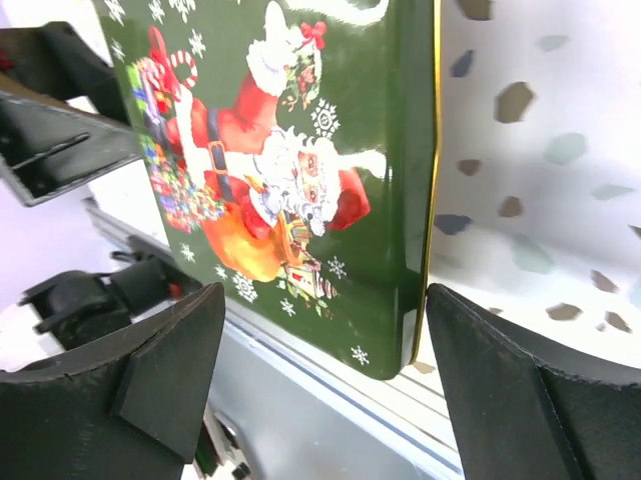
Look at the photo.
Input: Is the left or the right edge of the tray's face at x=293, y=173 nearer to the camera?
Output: the right edge
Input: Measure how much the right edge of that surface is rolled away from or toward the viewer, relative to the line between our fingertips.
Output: 39° toward the viewer
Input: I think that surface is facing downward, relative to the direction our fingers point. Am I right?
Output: no
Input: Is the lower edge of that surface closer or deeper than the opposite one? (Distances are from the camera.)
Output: deeper
